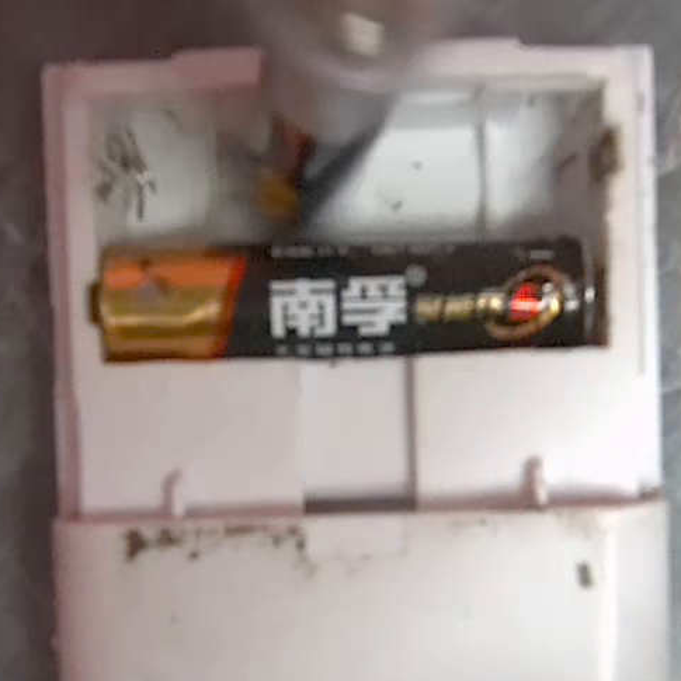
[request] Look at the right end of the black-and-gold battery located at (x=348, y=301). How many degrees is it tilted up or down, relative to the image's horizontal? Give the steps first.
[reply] Ends: right (x=601, y=294); left (x=91, y=308)
Result: 2 deg up
